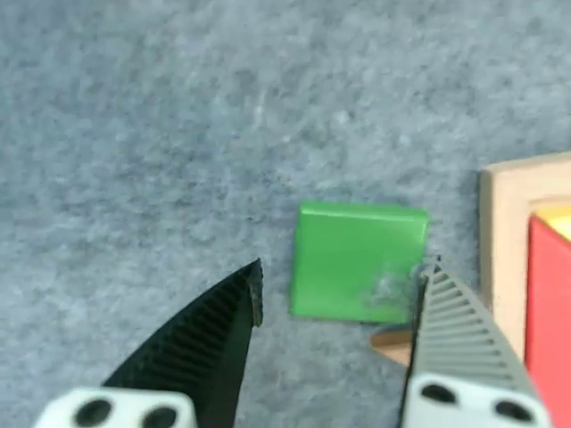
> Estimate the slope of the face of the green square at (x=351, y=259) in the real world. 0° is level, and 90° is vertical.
3 degrees
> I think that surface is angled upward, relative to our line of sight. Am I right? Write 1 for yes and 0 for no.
0
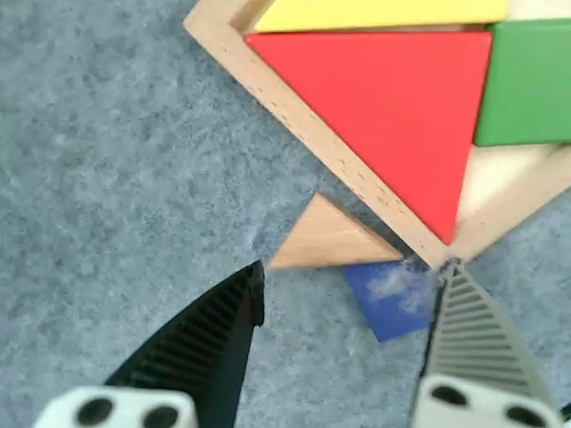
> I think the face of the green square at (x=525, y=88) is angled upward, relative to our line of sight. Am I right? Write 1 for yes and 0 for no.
0
